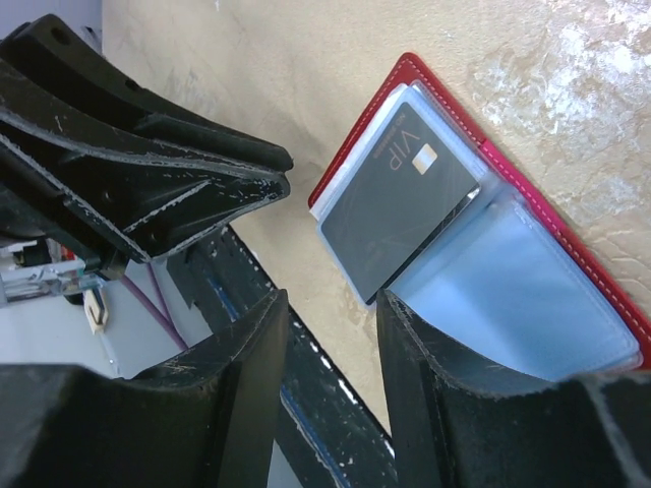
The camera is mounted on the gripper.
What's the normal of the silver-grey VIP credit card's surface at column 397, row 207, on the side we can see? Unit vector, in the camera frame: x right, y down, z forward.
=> (-0.77, 0.10, -0.63)
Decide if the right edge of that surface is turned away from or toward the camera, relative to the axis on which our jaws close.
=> toward the camera
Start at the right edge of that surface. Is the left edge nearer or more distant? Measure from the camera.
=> more distant
